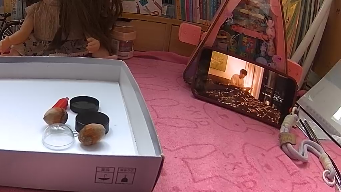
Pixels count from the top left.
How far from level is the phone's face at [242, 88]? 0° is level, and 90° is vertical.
64 degrees
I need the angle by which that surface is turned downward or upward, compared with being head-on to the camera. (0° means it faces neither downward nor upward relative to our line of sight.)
Up by 8 degrees
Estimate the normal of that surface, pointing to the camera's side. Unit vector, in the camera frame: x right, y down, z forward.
[-0.08, -0.11, -0.99]
